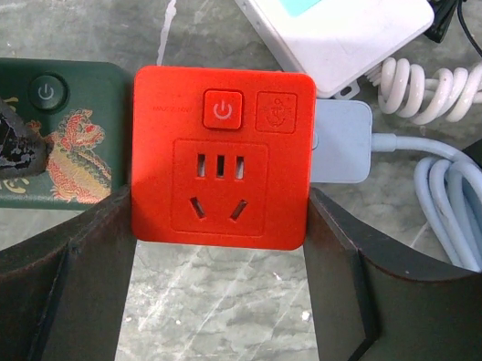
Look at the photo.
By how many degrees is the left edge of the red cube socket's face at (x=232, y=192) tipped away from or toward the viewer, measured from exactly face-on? away by 4°
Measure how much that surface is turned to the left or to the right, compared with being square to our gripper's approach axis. left by 3°
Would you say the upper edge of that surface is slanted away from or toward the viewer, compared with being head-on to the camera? toward
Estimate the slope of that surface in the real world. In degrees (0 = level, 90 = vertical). 7°
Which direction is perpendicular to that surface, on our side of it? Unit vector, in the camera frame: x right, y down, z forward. x=-0.04, y=0.16, z=-0.99
